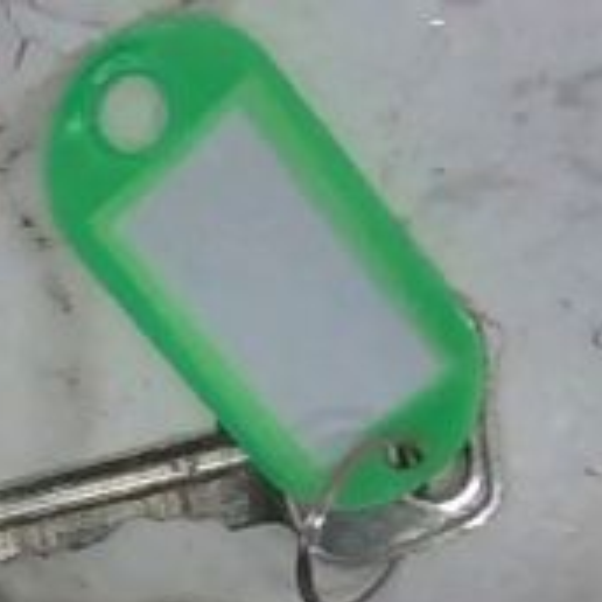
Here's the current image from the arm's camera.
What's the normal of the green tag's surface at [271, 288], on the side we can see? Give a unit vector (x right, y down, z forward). [0.05, 0.17, -0.98]
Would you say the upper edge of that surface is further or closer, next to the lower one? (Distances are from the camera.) closer
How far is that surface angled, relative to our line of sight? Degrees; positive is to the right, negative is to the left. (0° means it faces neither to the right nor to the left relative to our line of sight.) 2
